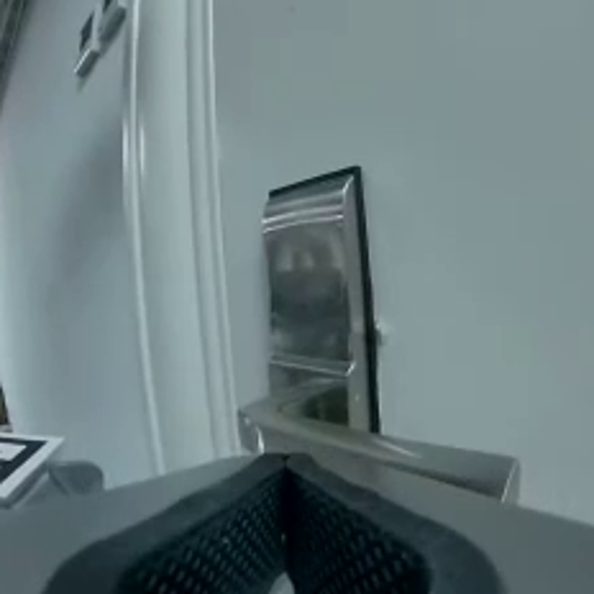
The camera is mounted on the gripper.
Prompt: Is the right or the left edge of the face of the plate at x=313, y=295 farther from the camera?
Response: The left edge

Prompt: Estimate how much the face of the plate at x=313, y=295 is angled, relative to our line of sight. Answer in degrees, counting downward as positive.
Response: 4

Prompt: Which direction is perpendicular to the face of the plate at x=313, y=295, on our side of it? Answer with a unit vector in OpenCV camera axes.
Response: (-0.69, 0.05, -0.72)

